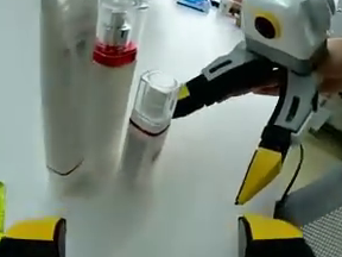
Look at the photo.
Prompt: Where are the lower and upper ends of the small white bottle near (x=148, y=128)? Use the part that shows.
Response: (x=135, y=186) and (x=161, y=71)

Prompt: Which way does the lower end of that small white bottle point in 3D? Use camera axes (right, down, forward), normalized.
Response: (-0.23, 0.82, 0.53)

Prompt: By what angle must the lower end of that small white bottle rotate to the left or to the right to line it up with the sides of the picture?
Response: Turn it right by 13 degrees

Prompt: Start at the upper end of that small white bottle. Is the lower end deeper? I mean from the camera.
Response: Yes

